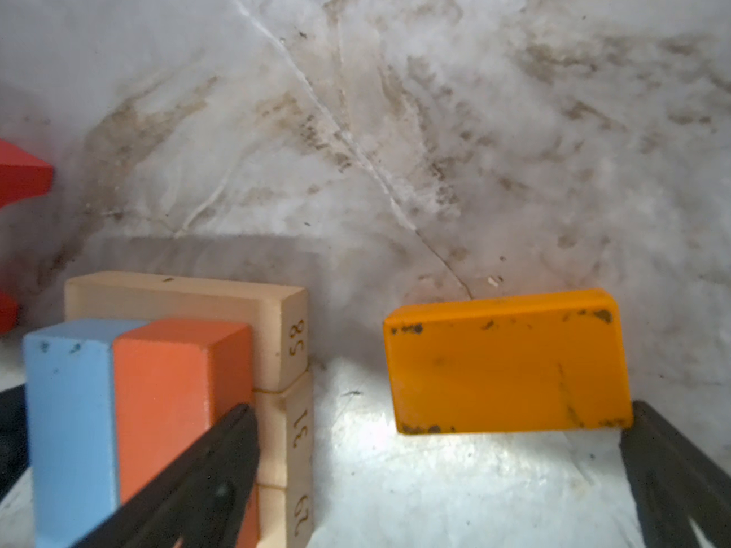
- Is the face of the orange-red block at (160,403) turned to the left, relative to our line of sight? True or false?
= true
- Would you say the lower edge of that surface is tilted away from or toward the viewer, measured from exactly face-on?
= away
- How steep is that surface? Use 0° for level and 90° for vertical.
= 0°
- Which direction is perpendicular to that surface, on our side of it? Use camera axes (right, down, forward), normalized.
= (-0.38, 0.19, -0.91)
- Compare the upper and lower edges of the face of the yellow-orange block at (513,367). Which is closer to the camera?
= upper
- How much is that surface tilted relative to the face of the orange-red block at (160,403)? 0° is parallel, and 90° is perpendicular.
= 1°
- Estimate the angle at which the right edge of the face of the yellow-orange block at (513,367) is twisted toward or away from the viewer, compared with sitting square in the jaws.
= 11° toward
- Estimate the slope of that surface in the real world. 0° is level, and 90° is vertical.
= 0°
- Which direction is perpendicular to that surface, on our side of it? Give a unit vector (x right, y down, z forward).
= (-0.37, 0.20, -0.91)
